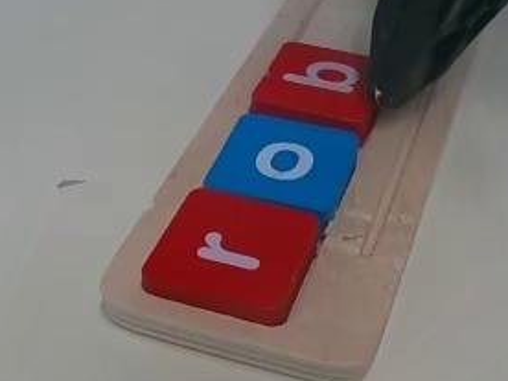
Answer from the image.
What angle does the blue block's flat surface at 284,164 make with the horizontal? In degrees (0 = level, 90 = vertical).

1 degree.

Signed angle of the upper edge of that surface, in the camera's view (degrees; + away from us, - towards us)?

54

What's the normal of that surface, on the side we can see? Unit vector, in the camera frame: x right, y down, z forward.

x=0.00, y=-0.79, z=-0.62

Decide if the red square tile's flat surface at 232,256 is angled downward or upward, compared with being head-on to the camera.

Upward.

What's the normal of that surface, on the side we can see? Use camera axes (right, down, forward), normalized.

x=0.00, y=-0.76, z=-0.65

